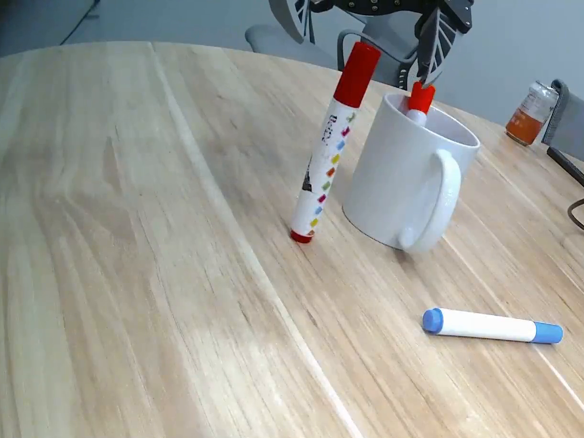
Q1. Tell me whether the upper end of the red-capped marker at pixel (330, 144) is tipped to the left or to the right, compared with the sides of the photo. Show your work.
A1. Ends: upper (370, 44); lower (299, 242)
Result: to the right

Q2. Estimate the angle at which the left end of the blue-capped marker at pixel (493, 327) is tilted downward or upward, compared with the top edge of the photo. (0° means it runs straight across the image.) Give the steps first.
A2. Ends: left (422, 319); right (563, 335)
Result: 7 degrees upward

